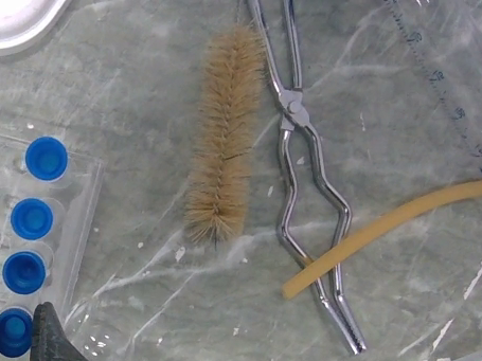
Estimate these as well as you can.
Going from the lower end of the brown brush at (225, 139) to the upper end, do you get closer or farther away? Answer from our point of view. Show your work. Ends: upper (237, 25); lower (213, 241)
Axis, lower to upper (right, down, forward): (0.08, -0.99, 0.12)
Result: Farther away
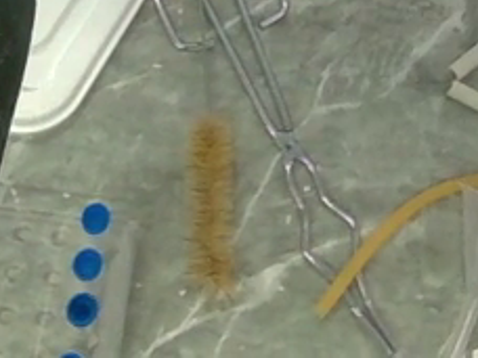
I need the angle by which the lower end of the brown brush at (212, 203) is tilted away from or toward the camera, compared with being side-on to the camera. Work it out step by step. Ends: lower (212, 296); upper (212, 115)
Axis, upper to lower (right, down, forward): (0.02, 0.99, -0.14)
Result: 7° toward
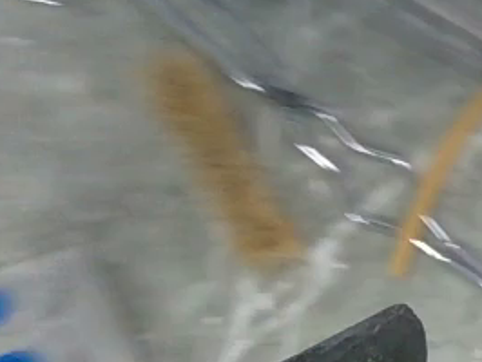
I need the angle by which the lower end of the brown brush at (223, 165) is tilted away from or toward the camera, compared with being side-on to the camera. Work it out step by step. Ends: lower (276, 268); upper (167, 54)
Axis, upper to lower (right, down, forward): (0.41, 0.91, -0.01)
Result: 2° toward
